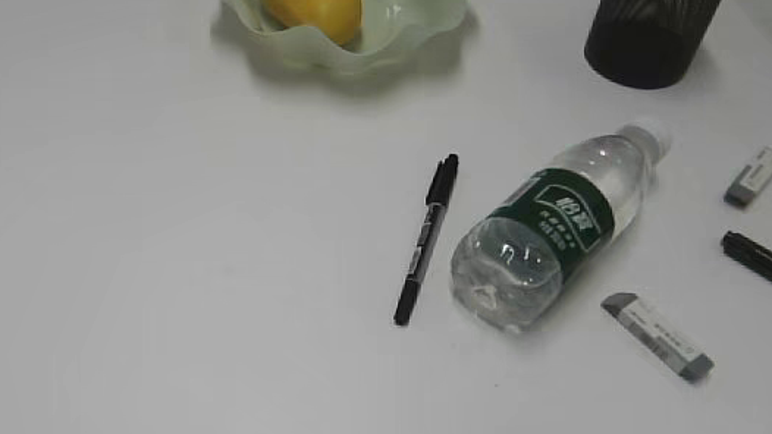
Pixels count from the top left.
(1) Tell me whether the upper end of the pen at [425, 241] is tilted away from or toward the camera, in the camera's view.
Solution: away
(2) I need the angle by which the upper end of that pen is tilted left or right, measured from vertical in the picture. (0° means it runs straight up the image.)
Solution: right by 17 degrees
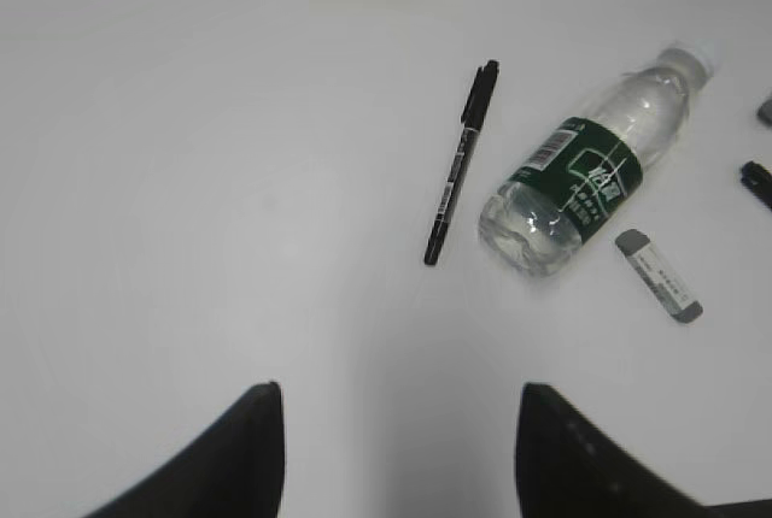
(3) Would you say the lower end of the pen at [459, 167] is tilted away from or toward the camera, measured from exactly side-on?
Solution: toward
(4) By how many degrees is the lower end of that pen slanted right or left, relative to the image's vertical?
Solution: left by 17 degrees
